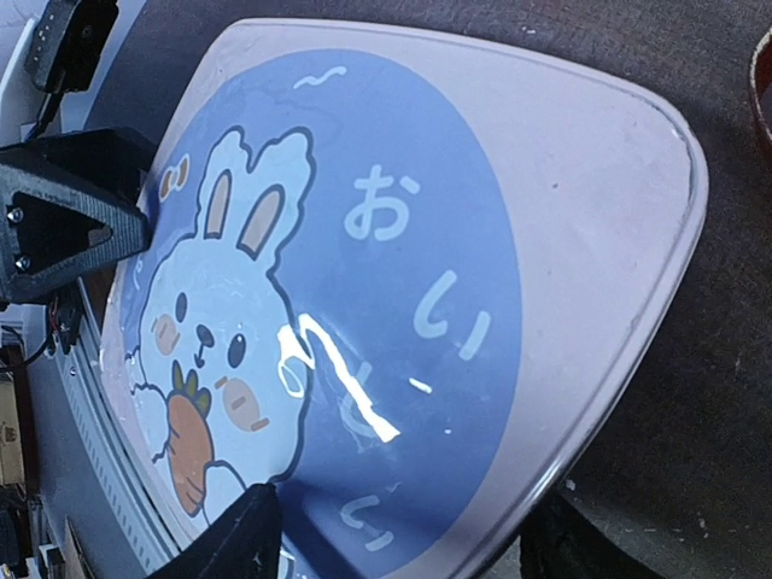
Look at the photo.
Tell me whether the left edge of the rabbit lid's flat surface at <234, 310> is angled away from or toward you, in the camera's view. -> Away.
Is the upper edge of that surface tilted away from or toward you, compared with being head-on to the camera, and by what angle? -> 6° away.
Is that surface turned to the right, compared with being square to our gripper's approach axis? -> No.
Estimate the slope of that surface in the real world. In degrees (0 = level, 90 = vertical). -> 1°.
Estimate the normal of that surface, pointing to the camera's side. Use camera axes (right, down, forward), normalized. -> x=-0.52, y=-0.10, z=-0.85
